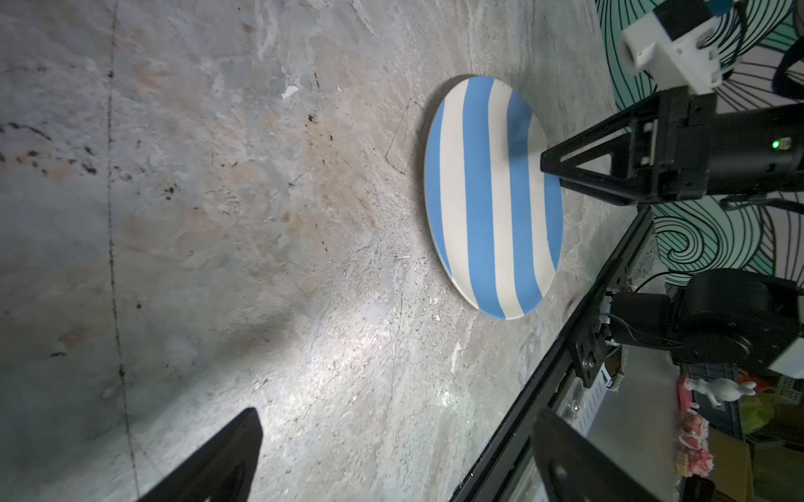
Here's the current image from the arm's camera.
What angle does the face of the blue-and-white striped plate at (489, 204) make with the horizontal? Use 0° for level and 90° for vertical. 0°
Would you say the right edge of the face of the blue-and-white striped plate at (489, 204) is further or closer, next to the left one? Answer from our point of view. further
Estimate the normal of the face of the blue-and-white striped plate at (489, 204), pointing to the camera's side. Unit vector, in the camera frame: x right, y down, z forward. x=0.58, y=-0.06, z=-0.81
